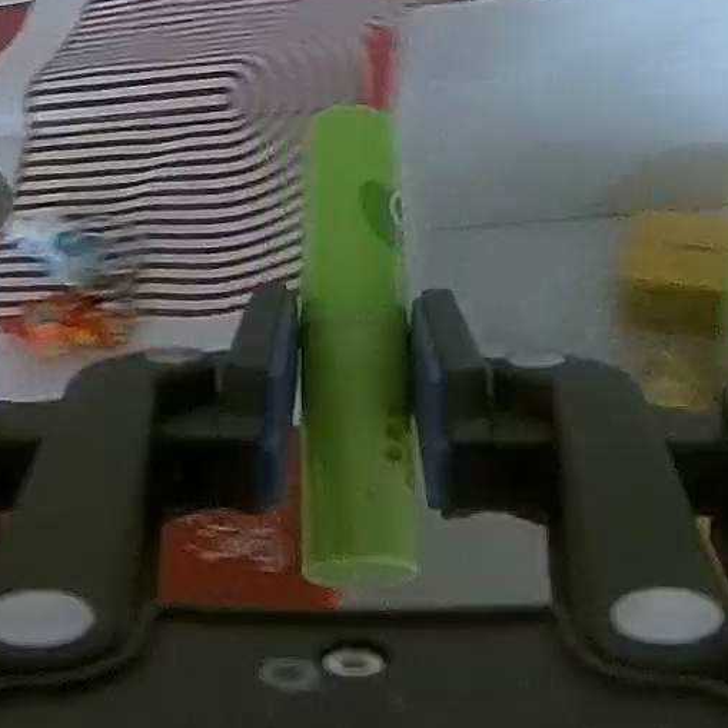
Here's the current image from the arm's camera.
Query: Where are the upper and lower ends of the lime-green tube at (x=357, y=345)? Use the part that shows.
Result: (x=348, y=104) and (x=367, y=584)
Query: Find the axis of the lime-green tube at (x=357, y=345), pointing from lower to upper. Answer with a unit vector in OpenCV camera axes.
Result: [-0.04, -0.91, 0.41]
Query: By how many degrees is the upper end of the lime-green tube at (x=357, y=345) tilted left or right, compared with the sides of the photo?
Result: Left by 2 degrees
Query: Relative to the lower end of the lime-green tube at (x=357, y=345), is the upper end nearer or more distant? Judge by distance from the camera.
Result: More distant
